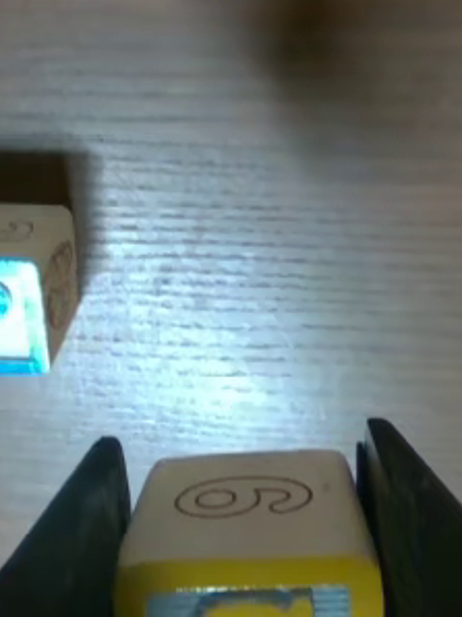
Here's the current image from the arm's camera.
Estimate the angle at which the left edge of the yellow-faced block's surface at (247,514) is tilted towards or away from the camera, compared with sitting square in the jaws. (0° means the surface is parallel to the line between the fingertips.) 2 degrees away
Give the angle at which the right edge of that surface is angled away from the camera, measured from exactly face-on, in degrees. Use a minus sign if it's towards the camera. -1
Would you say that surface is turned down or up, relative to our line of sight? Up
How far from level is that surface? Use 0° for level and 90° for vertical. 77 degrees
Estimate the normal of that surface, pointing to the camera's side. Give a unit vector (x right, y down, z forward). (-0.02, -0.96, -0.29)
